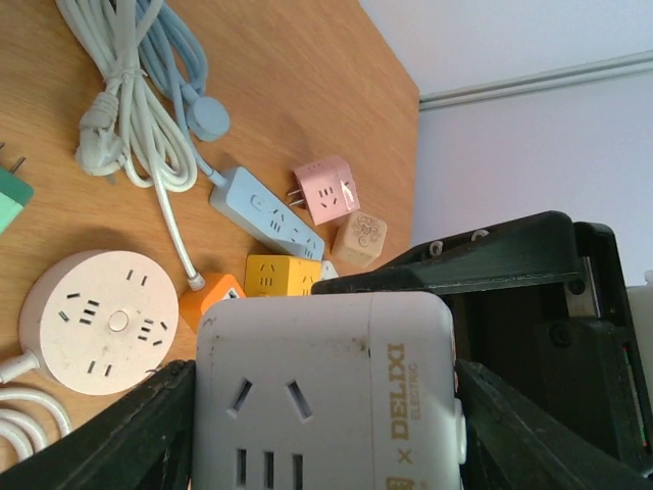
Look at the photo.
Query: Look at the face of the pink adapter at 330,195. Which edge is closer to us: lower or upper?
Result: The upper edge
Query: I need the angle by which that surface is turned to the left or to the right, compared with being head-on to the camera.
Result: 15 deg to the right
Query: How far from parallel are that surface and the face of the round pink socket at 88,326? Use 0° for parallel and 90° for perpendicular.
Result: 48 deg
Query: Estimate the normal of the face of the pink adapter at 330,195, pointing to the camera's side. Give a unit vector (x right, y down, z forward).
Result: x=0.24, y=0.42, z=-0.88
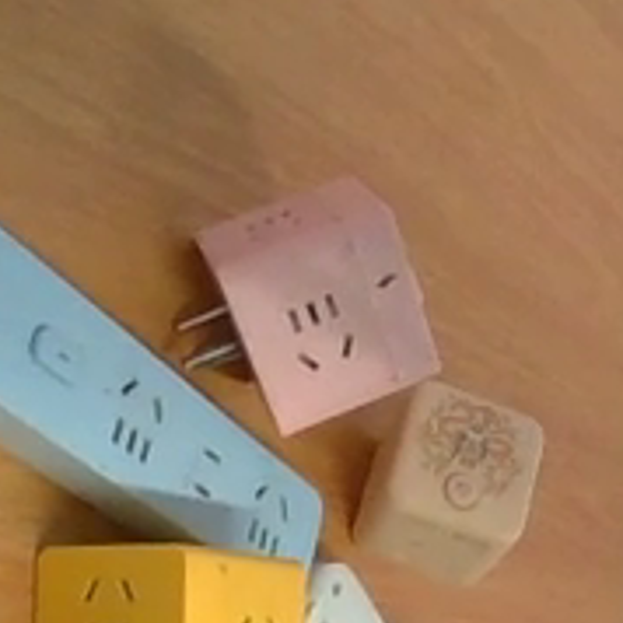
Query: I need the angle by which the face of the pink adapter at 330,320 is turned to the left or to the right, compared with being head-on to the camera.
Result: 14 deg to the right
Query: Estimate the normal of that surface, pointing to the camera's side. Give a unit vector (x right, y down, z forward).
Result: x=0.21, y=0.31, z=-0.93
